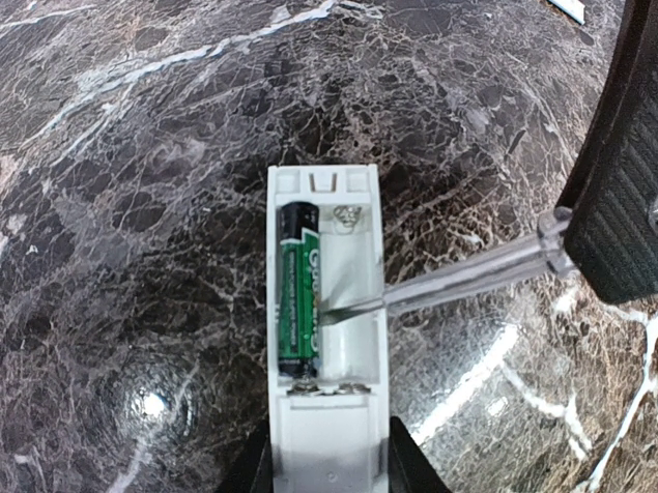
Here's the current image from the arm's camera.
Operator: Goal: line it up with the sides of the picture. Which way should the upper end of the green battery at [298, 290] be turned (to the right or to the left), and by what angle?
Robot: 0°.
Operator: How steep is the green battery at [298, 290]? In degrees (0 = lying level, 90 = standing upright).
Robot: 5°.
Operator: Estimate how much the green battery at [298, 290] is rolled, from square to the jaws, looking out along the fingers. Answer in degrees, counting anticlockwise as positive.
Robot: 0
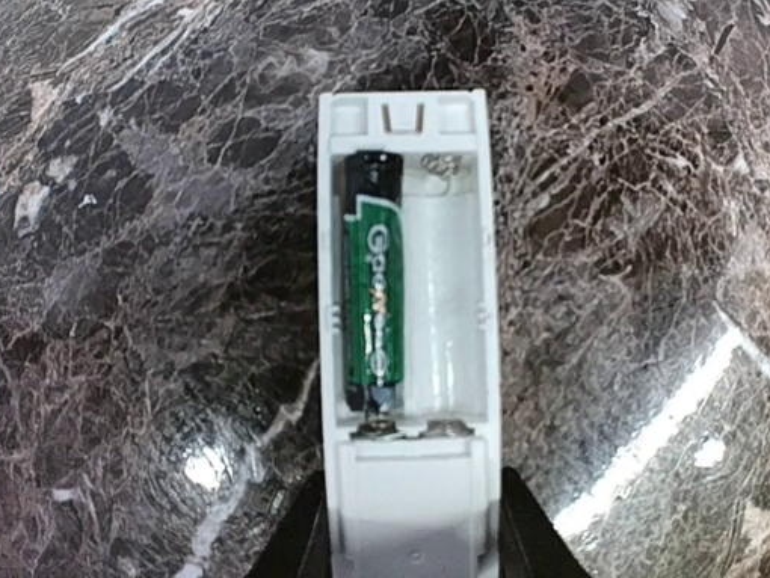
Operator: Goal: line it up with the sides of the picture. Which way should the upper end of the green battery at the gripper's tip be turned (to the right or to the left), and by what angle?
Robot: Turn it 1° right.
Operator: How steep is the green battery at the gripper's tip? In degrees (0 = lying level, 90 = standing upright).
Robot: 4°.
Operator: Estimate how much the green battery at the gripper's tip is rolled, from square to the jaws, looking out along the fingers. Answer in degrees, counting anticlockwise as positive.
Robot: 1
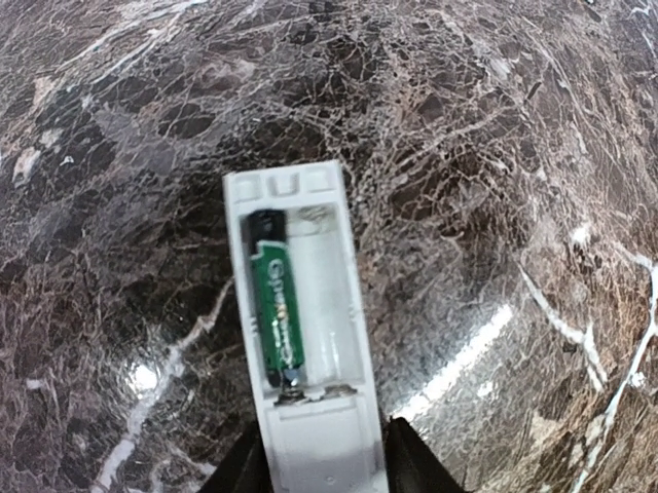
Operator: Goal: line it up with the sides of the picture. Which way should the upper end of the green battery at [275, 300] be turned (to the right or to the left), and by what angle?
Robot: Turn it 7° right.
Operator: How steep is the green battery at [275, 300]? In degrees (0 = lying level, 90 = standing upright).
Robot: 2°.
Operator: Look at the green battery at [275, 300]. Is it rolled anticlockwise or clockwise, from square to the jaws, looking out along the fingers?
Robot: Anticlockwise.
